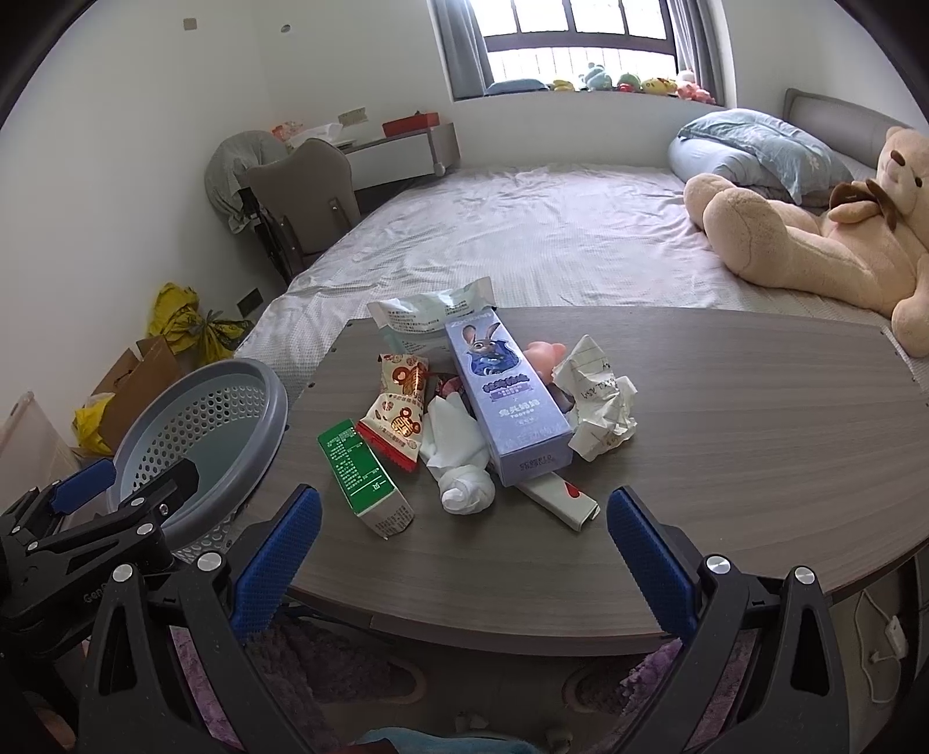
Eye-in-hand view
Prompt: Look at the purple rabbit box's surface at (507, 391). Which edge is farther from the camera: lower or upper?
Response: Upper

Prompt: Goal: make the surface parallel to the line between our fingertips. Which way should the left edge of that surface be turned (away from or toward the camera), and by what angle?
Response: Turn it 10 degrees toward the camera

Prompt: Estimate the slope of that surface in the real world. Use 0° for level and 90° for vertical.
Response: 3 degrees

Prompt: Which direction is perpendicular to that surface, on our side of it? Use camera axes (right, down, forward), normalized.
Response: x=-0.17, y=-0.76, z=-0.63

